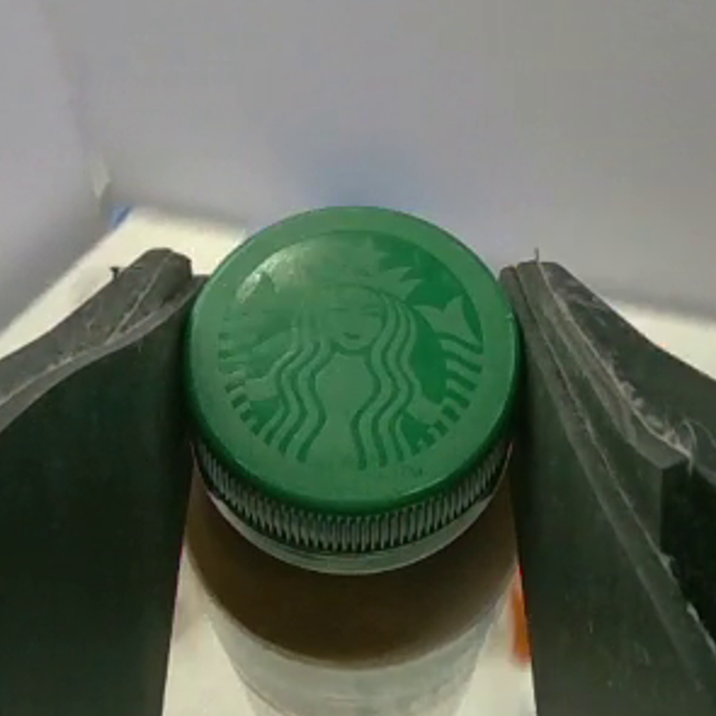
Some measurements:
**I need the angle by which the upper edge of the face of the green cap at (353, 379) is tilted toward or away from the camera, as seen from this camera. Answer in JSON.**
{"direction": "away", "degrees": 24}

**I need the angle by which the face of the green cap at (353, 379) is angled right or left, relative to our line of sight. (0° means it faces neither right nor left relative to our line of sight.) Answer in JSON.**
{"direction": "left", "degrees": 2}

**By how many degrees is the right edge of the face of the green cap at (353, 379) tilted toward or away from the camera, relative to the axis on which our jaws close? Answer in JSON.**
{"direction": "toward", "degrees": 1}

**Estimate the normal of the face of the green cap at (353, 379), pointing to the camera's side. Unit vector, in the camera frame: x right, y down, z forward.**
(-0.02, -0.43, -0.90)

